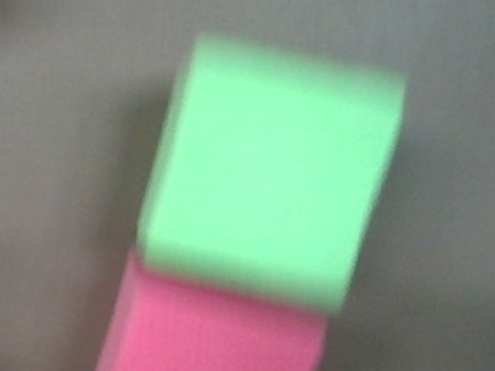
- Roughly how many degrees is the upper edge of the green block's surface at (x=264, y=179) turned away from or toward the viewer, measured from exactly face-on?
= Away from the viewer by 3°
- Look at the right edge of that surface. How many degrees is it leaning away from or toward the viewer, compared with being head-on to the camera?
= Away from the viewer by 11°
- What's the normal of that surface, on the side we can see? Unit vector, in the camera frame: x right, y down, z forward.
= x=0.16, y=-0.05, z=-0.99
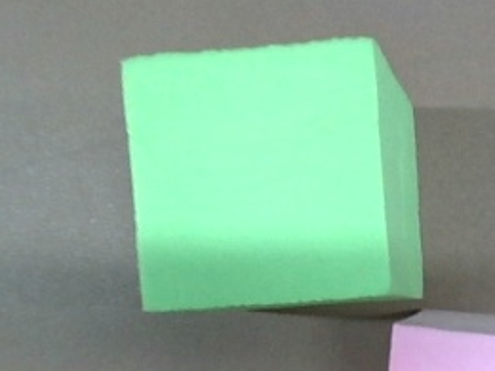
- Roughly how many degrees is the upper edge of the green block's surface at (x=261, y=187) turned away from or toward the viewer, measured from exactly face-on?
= Away from the viewer by 7°
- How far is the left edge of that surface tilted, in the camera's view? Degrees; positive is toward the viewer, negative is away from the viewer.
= -19
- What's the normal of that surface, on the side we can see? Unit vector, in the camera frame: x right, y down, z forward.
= x=-0.34, y=-0.12, z=-0.93
